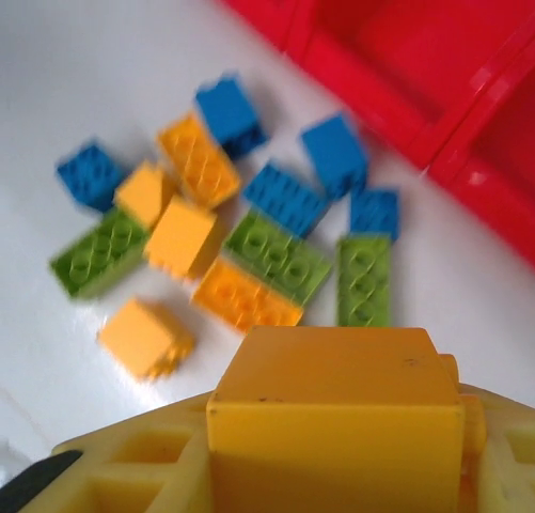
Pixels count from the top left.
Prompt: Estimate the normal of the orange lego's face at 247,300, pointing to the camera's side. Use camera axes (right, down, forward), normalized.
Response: [-0.27, -0.12, -0.96]

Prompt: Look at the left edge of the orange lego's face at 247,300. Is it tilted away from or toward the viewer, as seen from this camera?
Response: Away.

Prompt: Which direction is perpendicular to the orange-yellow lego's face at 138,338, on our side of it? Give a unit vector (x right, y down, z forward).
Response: [-0.20, -0.17, -0.96]

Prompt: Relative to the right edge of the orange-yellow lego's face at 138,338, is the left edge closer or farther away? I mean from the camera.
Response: Farther away.

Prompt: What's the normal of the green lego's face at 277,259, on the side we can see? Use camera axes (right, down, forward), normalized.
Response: [-0.22, -0.17, -0.96]

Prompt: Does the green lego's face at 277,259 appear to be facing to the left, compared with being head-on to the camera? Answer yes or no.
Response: Yes.

